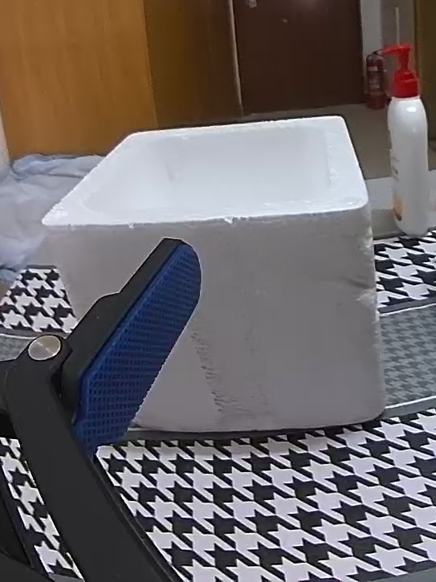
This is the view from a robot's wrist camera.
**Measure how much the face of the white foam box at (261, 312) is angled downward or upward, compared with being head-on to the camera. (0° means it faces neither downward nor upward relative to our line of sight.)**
37 degrees down

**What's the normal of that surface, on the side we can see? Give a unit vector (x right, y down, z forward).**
(-0.10, 0.57, -0.82)

